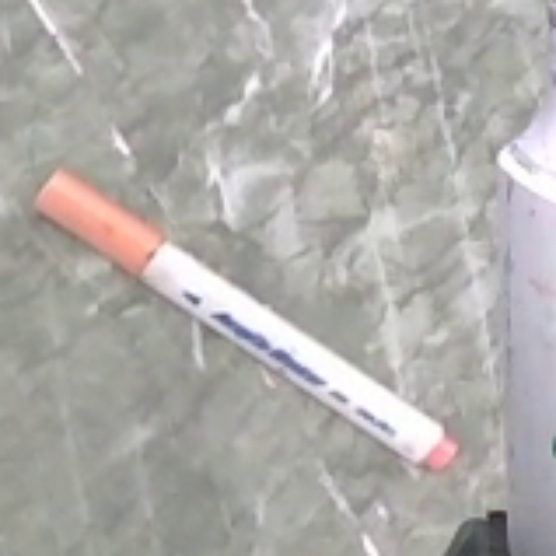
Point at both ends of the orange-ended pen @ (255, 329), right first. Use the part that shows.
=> (451, 462) and (43, 185)
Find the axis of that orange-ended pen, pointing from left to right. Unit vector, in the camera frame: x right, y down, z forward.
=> [0.81, 0.58, 0.06]
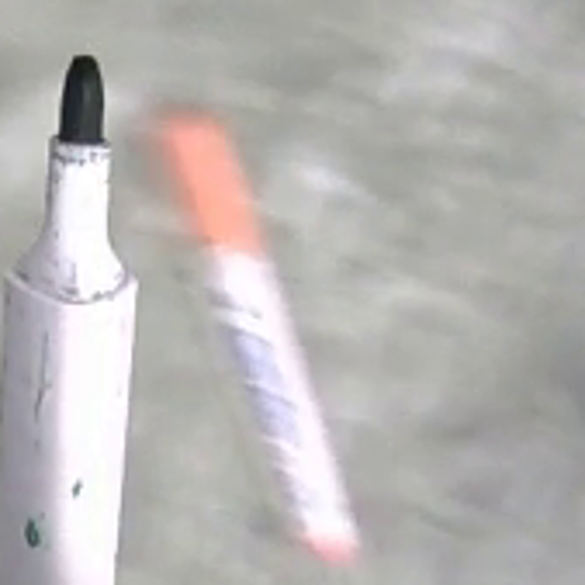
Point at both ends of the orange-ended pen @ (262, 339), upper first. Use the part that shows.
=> (184, 109) and (338, 563)
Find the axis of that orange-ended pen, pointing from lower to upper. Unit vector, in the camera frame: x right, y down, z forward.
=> [-0.27, -0.83, -0.49]
